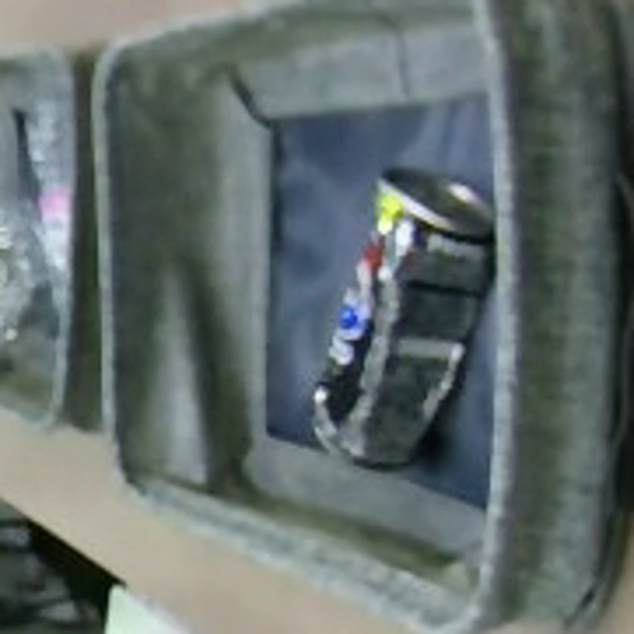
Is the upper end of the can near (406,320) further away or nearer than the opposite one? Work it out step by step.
Ends: upper (447,177); lower (358,461)
Axis, lower to upper (right, down, forward): (0.28, -0.88, -0.39)
Result: Nearer.
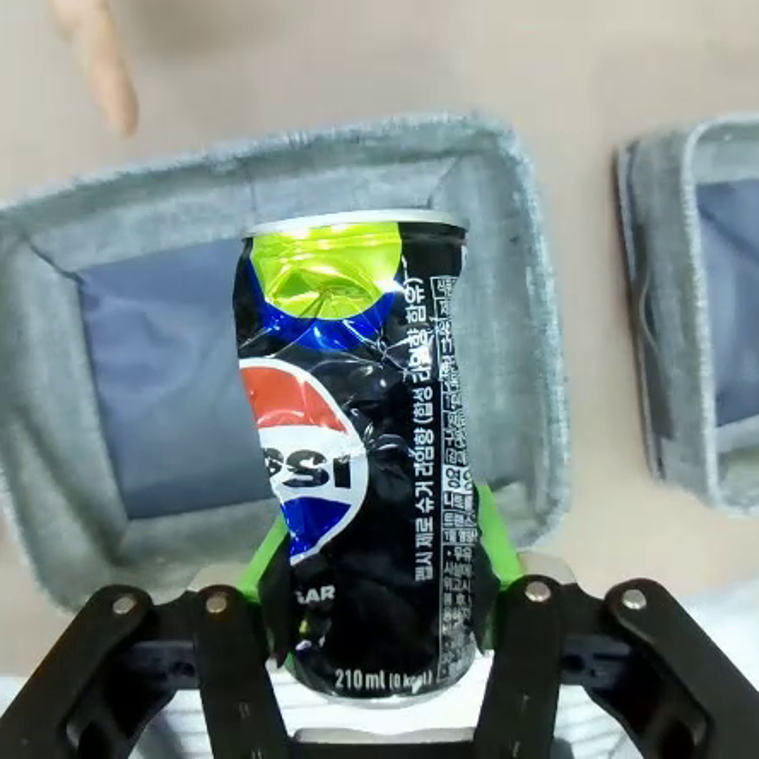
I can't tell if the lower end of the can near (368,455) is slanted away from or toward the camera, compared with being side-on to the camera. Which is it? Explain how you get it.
Ends: lower (392,698); upper (343,212)
Axis, upper to lower (right, down, forward): (0.10, 0.99, 0.13)
Result: Away from the camera.
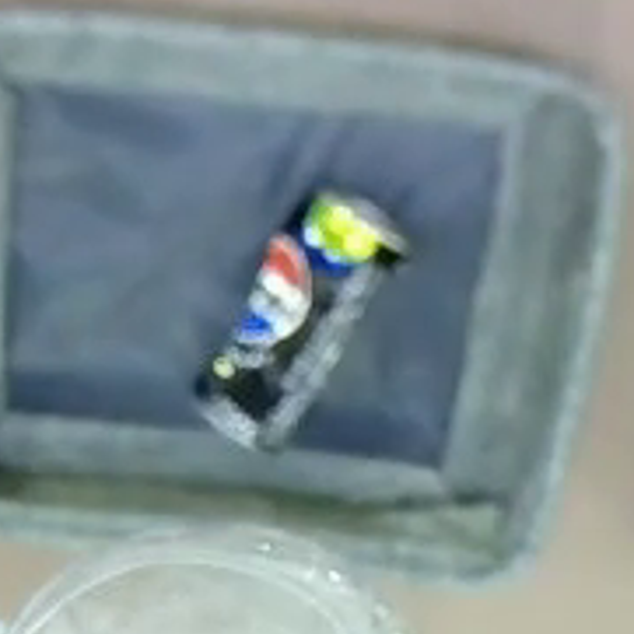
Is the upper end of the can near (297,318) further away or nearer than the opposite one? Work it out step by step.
Ends: upper (366,201); lower (229,436)
Axis, lower to upper (right, down, forward): (0.49, -0.84, -0.24)
Result: Nearer.
